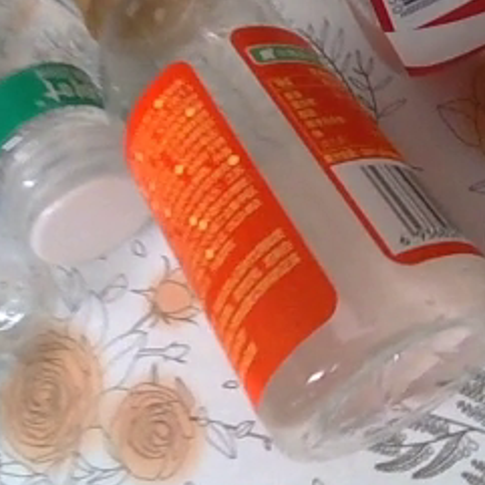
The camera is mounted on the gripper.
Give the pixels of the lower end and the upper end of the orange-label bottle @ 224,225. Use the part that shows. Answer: 306,376 and 145,78
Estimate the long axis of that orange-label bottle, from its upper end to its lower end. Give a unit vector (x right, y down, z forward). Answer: [0.42, 0.77, -0.48]
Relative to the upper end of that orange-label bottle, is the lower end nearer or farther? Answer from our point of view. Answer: nearer
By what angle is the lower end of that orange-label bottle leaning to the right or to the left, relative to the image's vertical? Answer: right by 28°
